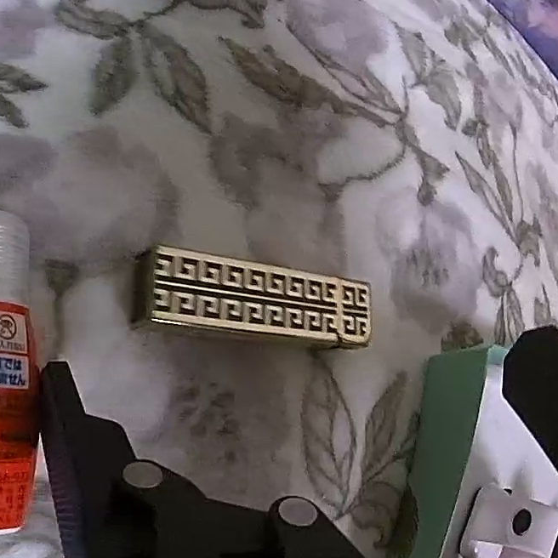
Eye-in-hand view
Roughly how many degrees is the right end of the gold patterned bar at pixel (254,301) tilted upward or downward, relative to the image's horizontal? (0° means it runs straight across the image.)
Downward by 8 degrees
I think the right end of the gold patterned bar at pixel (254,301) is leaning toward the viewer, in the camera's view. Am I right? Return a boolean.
False
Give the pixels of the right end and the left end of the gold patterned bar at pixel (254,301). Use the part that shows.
(373,316) and (134,284)
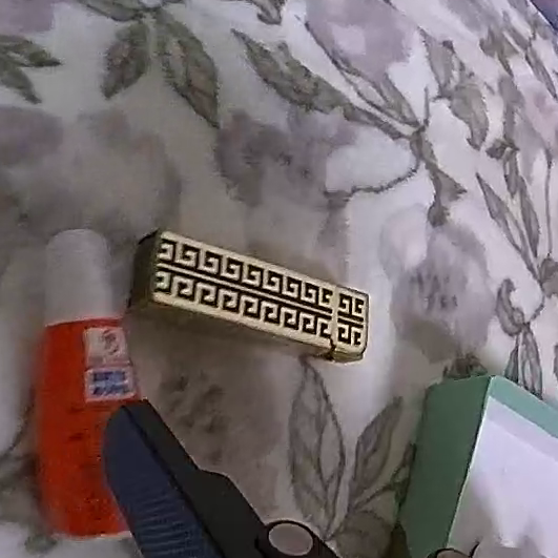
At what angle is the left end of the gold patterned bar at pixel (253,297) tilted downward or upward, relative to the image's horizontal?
Upward by 18 degrees
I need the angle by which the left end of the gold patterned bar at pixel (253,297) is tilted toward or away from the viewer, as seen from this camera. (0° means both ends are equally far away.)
Toward the viewer by 34 degrees
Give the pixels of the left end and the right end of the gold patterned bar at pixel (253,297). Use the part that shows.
(134,259) and (371,336)
